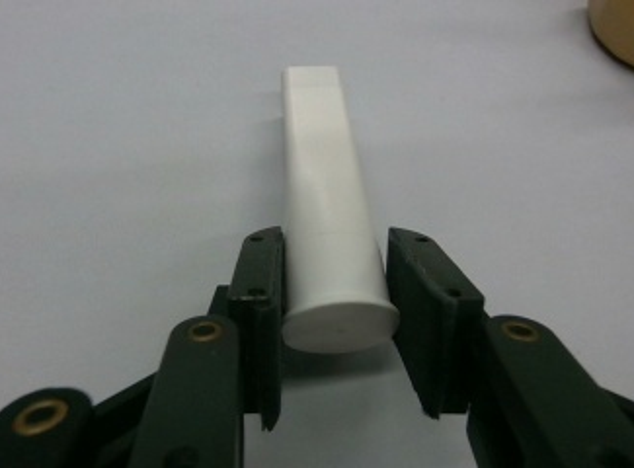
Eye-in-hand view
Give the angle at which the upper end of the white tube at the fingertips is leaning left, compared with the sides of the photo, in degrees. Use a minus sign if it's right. 6
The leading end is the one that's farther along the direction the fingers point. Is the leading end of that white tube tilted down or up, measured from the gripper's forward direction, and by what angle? 37° up
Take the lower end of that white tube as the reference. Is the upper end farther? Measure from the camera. yes
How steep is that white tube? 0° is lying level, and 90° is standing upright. 3°
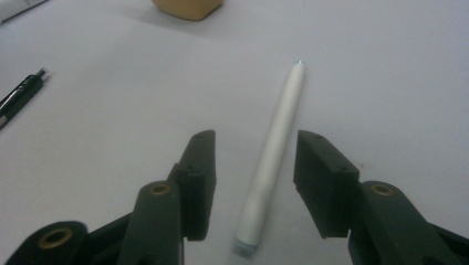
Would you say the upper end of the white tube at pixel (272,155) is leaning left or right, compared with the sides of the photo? right
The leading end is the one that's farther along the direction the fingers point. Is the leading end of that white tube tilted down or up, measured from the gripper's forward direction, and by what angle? 39° up
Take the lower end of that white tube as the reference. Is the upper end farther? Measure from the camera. yes
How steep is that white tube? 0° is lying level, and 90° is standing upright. 0°
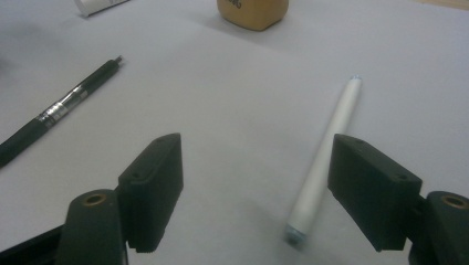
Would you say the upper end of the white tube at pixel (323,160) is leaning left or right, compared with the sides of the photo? right
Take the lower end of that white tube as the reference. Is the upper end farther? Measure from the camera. yes
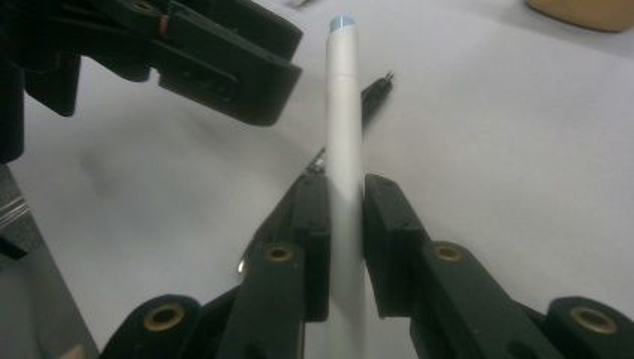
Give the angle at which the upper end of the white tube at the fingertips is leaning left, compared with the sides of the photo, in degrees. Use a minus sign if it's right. 1
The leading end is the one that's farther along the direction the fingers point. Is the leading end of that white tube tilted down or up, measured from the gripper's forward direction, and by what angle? 59° up
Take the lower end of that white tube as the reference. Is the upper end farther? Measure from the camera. yes
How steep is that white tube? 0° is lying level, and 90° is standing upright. 24°
